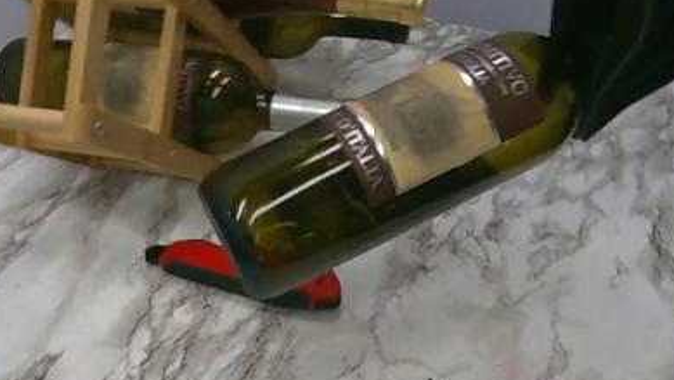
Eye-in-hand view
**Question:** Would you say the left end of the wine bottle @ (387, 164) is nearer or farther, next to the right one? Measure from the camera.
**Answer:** Nearer.

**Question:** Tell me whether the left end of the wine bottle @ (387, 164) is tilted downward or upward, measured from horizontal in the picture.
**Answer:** Downward.

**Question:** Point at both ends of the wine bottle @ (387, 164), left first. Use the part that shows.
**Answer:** (226, 251) and (569, 67)

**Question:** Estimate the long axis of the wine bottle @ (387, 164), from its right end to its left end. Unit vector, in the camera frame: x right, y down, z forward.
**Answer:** (-0.86, 0.45, -0.22)

